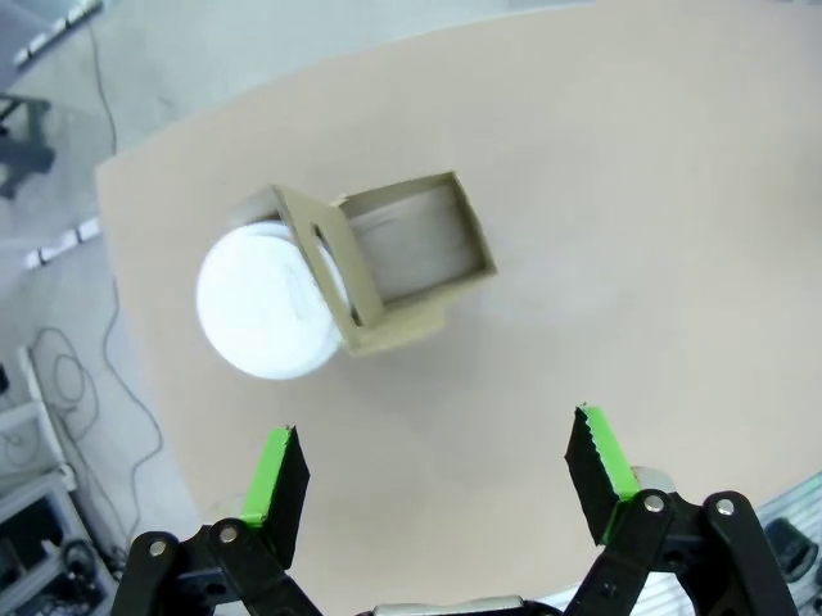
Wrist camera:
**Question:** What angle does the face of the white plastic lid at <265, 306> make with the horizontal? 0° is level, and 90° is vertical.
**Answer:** 10 deg.

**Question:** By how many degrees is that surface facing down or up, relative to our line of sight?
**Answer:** Down by 14 deg.

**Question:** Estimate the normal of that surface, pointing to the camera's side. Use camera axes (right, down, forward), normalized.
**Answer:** [0.01, 0.23, -0.97]

